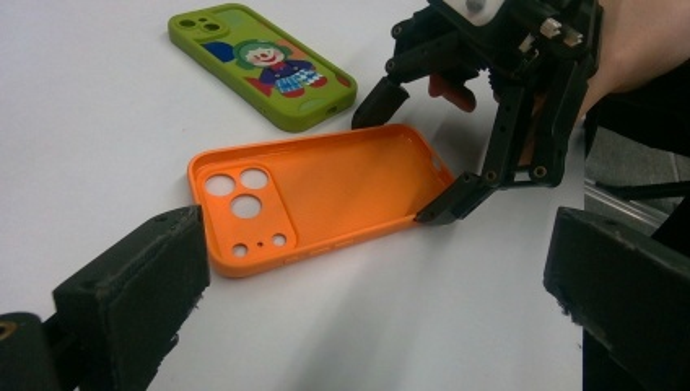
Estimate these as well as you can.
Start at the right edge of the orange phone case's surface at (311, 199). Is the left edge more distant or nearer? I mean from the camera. nearer
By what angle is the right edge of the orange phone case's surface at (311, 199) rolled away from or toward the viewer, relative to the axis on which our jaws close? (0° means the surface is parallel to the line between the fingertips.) away by 12°
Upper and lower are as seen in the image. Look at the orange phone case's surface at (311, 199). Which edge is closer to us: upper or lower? lower
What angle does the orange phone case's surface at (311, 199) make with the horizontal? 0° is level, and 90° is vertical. 1°
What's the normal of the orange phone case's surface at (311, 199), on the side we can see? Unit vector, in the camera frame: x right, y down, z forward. [0.21, -0.61, -0.77]
